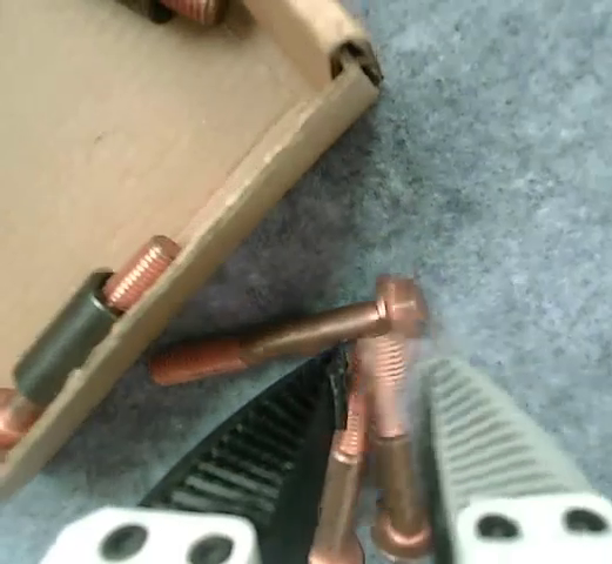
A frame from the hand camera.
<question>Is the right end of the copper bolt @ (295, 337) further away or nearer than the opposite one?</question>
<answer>Nearer</answer>
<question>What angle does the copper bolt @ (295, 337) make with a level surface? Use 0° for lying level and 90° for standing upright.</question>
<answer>4°</answer>
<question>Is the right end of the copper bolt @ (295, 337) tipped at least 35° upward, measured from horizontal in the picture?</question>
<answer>Nope</answer>
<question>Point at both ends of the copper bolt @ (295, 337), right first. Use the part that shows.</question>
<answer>(424, 303) and (152, 375)</answer>
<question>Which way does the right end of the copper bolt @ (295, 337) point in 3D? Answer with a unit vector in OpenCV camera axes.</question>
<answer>[0.90, -0.26, -0.33]</answer>
